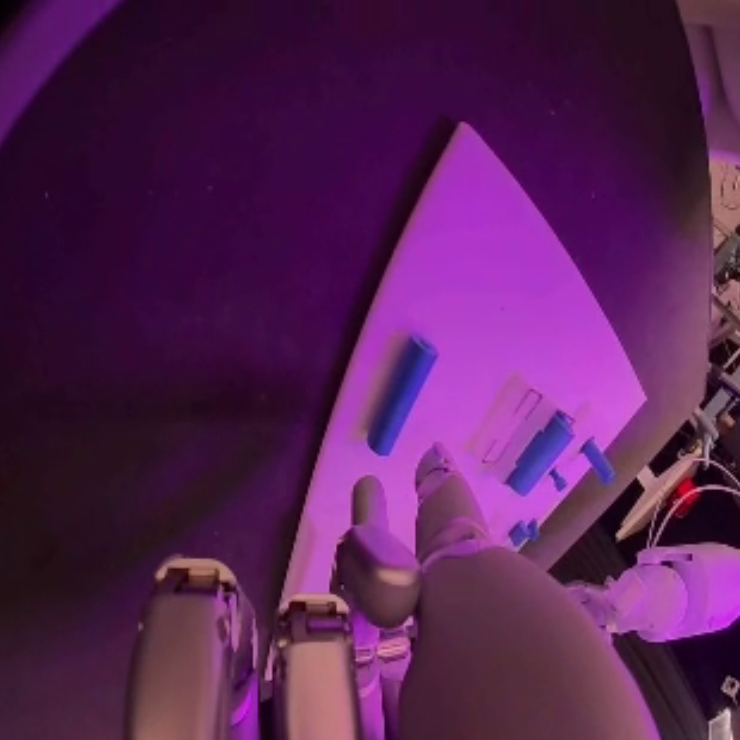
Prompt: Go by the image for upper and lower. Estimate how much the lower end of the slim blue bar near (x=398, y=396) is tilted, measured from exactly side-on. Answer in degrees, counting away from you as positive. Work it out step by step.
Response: Ends: lower (x=373, y=451); upper (x=425, y=340)
Axis, upper to lower (right, down, forward): [-0.41, 0.83, 0.39]
Result: 24

